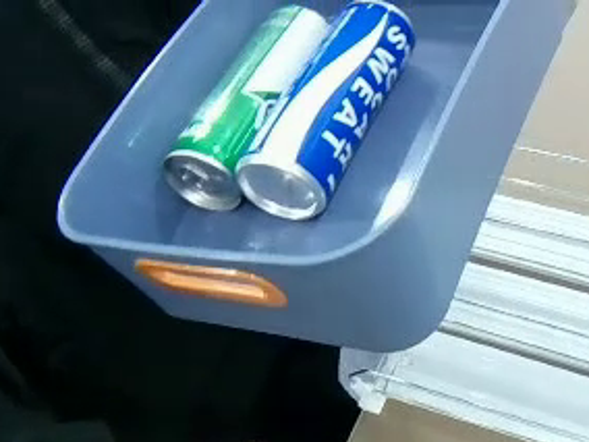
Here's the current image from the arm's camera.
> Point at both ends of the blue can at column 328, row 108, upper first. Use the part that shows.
column 396, row 8 and column 266, row 211
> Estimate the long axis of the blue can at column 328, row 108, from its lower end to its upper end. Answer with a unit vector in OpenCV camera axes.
(0.42, -0.80, 0.42)
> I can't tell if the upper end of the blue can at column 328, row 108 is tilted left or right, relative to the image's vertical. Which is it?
Right
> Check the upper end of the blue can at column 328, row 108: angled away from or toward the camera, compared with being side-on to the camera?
Away
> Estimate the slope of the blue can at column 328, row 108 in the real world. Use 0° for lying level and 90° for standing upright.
1 degree
